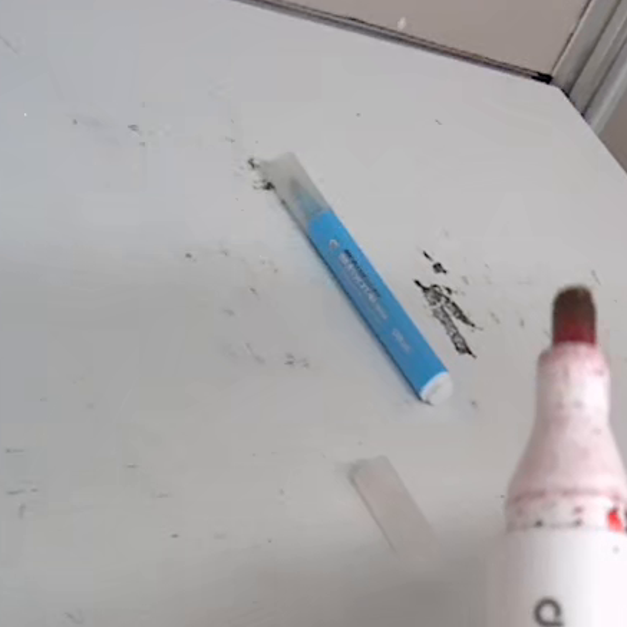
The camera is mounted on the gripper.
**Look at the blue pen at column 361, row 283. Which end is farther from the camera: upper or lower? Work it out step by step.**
Ends: upper column 271, row 153; lower column 443, row 400
Axis, lower to upper (right, down, forward): x=-0.47, y=-0.65, z=0.60
Result: Upper

